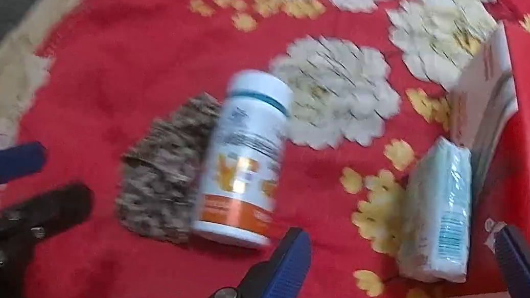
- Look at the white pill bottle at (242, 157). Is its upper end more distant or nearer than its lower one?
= more distant
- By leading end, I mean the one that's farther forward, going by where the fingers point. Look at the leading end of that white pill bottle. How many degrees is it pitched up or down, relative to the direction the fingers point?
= up by 49°
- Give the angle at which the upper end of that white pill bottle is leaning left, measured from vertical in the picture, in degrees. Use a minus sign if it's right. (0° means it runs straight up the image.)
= -10
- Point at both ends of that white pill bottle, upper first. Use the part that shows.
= (263, 71) and (231, 245)
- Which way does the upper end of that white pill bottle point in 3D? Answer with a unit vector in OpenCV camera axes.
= x=0.16, y=-0.90, z=0.40
